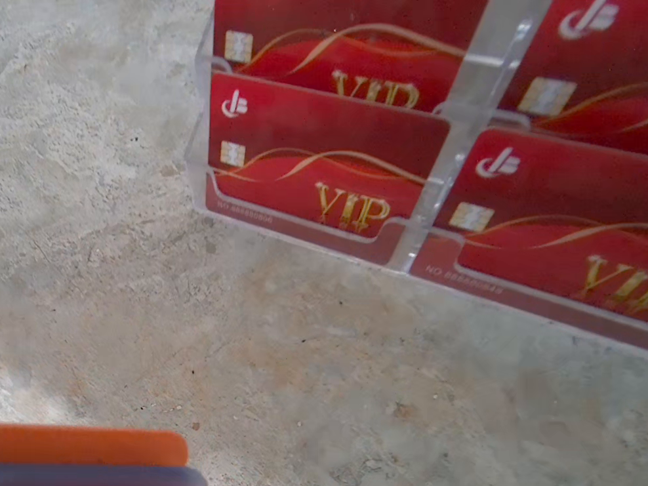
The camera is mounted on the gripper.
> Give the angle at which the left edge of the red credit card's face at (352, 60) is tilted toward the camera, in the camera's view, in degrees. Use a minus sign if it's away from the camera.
-15
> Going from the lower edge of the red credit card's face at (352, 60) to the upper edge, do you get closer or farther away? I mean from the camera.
closer
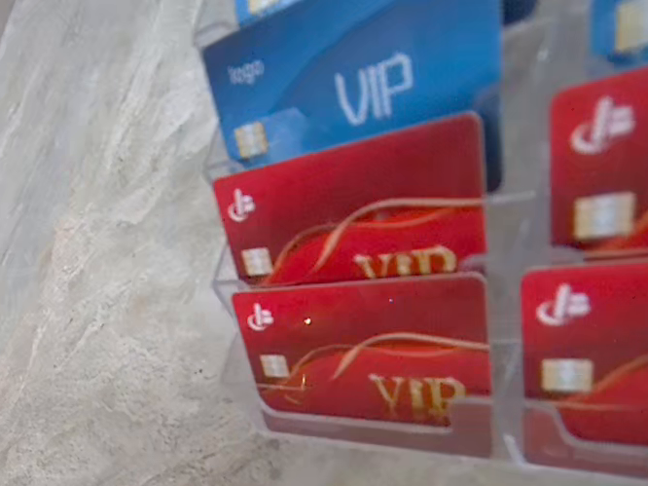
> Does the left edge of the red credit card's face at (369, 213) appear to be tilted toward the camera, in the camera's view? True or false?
false
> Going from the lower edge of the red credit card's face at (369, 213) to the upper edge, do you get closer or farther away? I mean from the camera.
closer
